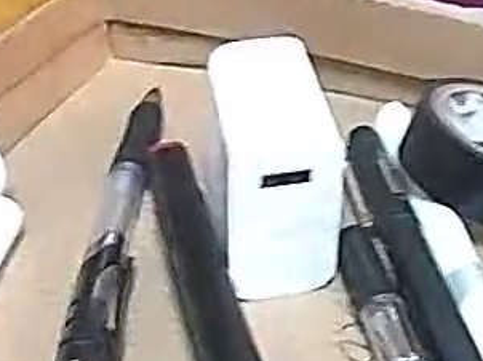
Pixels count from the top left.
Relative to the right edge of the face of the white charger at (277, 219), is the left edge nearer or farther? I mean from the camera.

Nearer

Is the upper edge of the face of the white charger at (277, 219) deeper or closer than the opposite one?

Closer

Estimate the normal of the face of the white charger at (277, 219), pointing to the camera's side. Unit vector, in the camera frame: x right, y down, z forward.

x=0.20, y=0.48, z=-0.85

